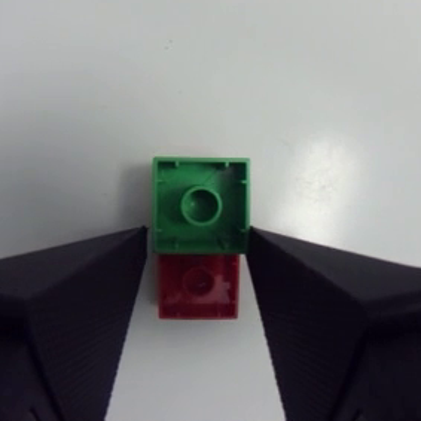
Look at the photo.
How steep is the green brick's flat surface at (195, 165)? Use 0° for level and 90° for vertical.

3 deg.

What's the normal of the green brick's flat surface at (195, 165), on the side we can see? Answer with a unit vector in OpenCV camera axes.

[0.02, 0.05, -1.00]

